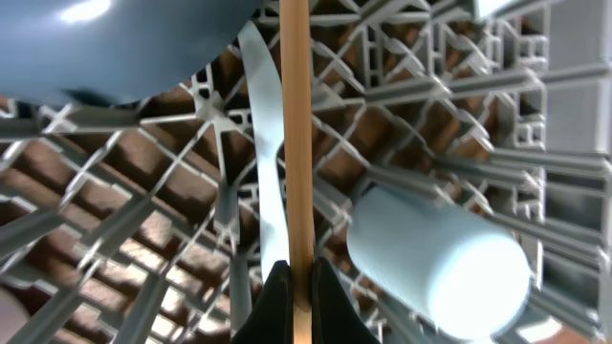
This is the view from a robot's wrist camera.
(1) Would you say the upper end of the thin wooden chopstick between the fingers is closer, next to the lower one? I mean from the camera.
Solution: yep
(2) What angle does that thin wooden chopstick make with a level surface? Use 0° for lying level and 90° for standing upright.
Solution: 0 degrees
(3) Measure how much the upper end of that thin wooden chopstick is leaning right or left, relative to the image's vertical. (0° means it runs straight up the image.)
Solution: left by 2 degrees
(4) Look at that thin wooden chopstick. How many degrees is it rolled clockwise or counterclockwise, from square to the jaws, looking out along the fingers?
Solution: counterclockwise by 2 degrees
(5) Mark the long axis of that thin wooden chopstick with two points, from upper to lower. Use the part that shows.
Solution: 294,0 and 304,343
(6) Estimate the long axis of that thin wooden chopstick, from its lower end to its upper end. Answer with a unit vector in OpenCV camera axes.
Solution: [-0.02, -0.98, -0.21]
